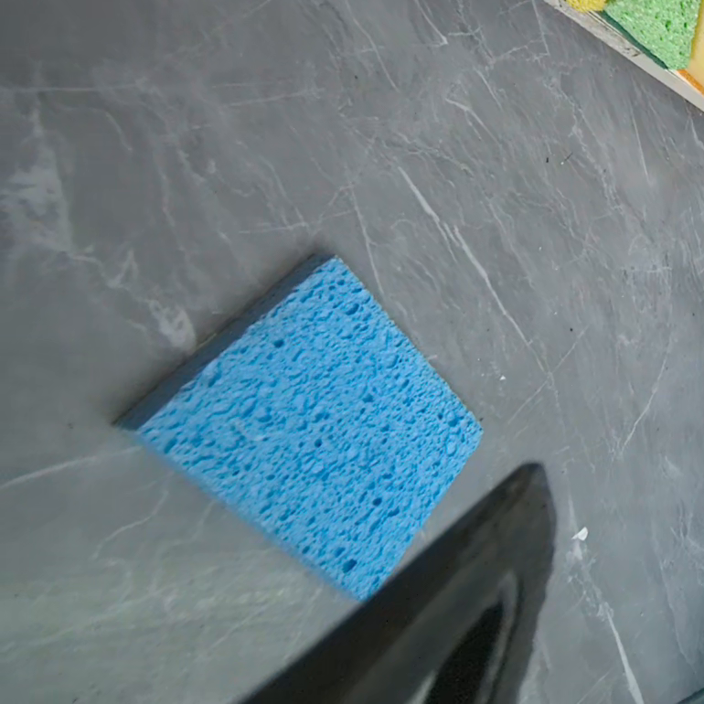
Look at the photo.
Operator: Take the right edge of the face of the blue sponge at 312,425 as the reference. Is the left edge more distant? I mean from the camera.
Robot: No
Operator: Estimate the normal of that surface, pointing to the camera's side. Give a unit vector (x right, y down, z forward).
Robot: x=0.56, y=0.11, z=-0.82
